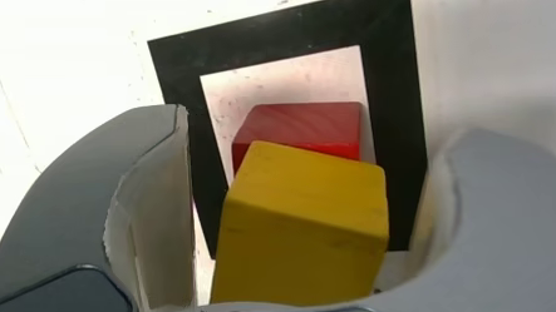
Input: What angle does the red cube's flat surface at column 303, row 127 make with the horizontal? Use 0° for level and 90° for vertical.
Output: 89°
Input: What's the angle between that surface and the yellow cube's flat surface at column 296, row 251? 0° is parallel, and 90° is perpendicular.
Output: 82°
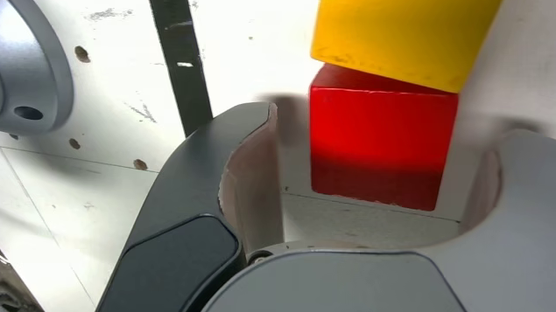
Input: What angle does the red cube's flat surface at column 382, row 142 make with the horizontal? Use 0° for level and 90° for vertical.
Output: 1°
